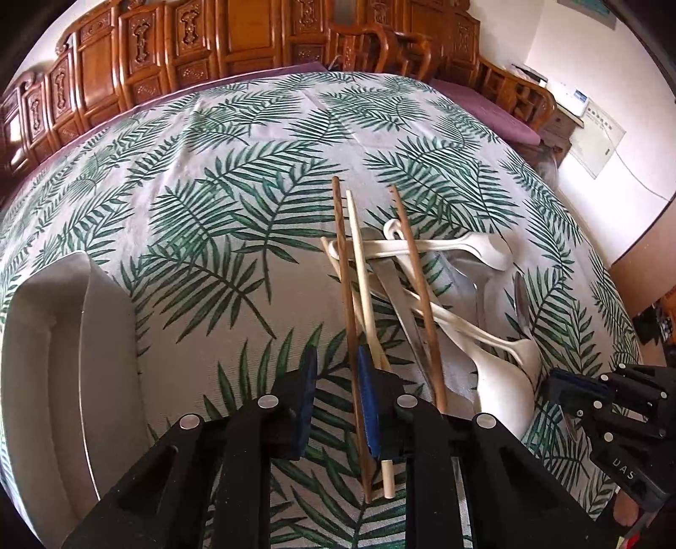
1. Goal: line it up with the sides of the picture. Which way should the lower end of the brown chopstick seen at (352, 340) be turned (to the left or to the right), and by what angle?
turn it left by 6°
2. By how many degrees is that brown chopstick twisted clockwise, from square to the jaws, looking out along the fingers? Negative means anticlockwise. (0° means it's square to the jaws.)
-6
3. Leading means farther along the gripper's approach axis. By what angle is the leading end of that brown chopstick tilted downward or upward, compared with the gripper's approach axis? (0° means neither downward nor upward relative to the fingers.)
up by 48°
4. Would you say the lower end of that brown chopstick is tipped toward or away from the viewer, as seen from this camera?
toward
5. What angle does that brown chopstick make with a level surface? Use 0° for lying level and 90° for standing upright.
2°
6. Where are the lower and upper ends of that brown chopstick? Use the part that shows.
(367, 502) and (334, 176)
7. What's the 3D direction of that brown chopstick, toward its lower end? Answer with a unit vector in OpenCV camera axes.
(0.08, 0.87, -0.49)
